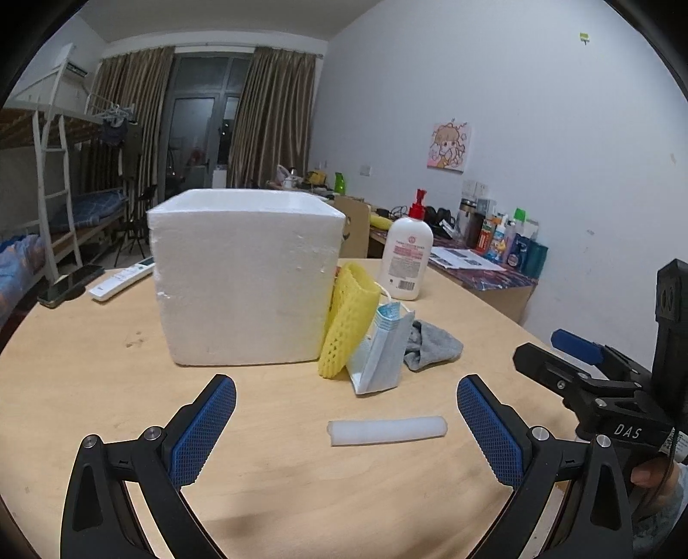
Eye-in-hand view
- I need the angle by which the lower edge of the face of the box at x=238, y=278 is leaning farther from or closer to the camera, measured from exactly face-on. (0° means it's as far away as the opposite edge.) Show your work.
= Normal (right, down, forward): x=0.32, y=0.42, z=-0.85
Result: Farther by 24°.
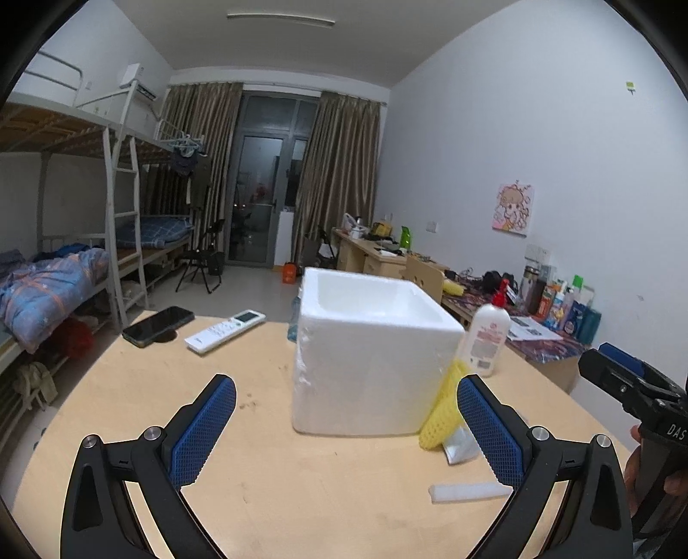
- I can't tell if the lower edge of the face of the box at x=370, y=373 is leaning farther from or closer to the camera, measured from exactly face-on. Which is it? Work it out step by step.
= Normal (right, down, forward): x=0.10, y=0.28, z=-0.96
Result: Farther.
